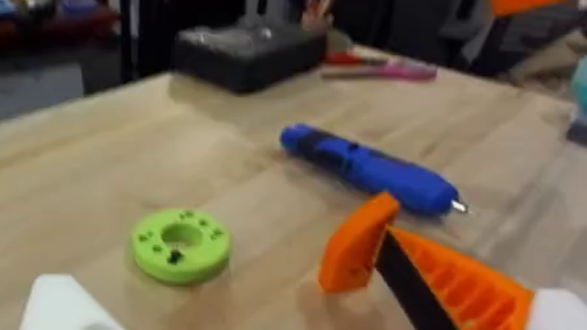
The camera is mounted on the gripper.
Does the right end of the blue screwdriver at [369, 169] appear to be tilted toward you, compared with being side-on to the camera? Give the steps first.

Ends: right [467, 212]; left [282, 131]
Axis, left to right (right, down, forward): [0.77, 0.39, -0.50]
Result: yes

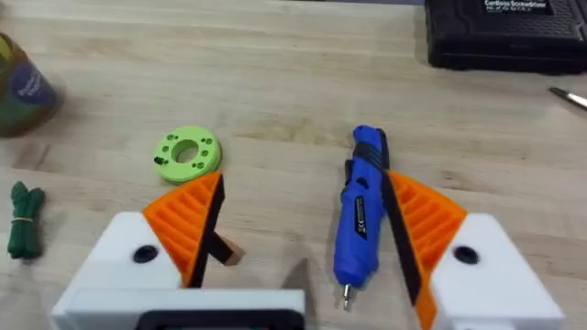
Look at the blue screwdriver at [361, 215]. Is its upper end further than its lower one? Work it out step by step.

Ends: upper [372, 126]; lower [348, 310]
Axis, lower to upper (right, down, forward): [0.22, -0.86, 0.47]
Result: yes

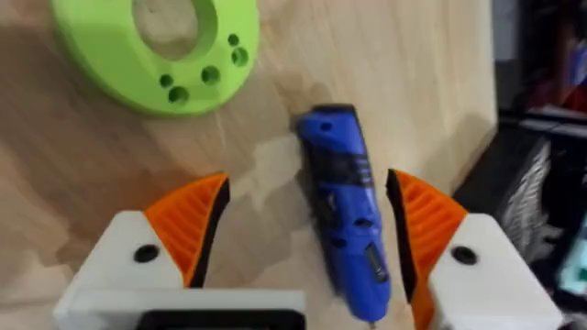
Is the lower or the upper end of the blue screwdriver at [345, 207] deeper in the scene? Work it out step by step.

Ends: lower [368, 323]; upper [324, 104]
Axis, upper to lower (right, down, forward): [0.23, 0.89, 0.39]
Result: lower

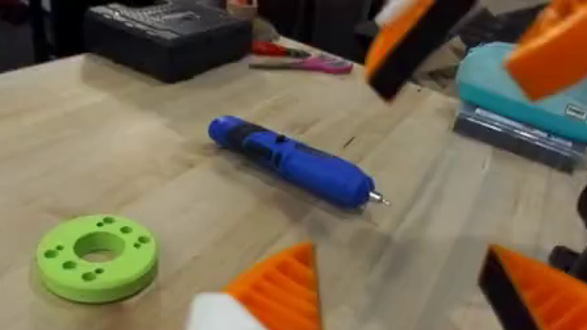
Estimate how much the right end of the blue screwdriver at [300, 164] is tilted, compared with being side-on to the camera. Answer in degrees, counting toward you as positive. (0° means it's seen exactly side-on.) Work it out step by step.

Ends: right [388, 204]; left [210, 123]
Axis, left to right (right, down, forward): [0.84, 0.38, -0.38]
Result: 22

